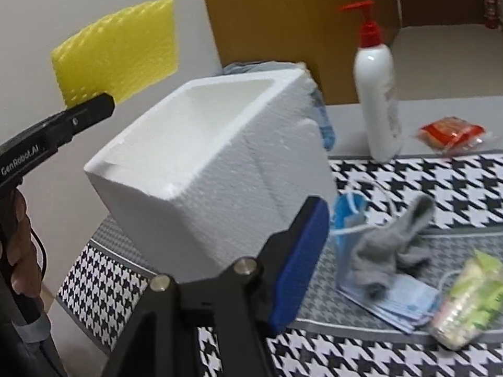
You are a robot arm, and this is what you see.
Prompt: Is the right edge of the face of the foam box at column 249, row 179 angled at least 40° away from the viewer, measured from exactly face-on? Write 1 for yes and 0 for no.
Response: 1

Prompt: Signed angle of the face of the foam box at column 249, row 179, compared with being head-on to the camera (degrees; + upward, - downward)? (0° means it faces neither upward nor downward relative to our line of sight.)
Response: -6

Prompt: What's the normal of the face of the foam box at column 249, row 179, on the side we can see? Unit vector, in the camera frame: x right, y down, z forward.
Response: (0.76, 0.08, -0.64)

